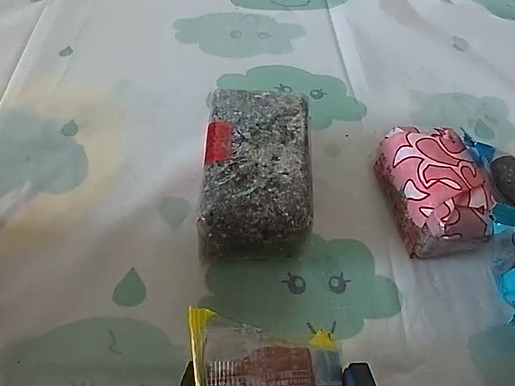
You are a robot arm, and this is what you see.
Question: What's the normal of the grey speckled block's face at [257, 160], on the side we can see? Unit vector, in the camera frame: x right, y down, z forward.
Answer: (0.08, -0.58, -0.81)

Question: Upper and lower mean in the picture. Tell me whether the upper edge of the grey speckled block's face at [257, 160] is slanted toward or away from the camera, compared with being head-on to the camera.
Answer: away from the camera

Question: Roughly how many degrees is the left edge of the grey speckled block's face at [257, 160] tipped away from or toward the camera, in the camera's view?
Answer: 6 deg toward the camera

